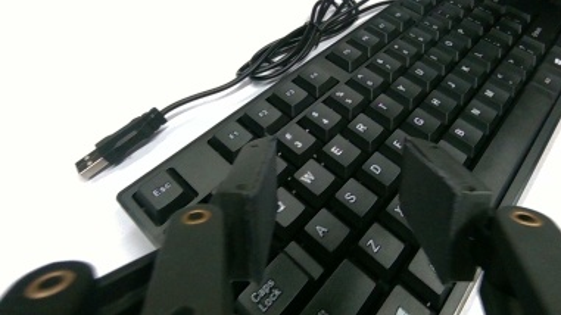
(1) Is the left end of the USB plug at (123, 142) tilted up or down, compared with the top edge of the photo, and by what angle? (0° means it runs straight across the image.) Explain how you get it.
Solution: Ends: left (79, 173); right (162, 114)
Result: Down by 36°.
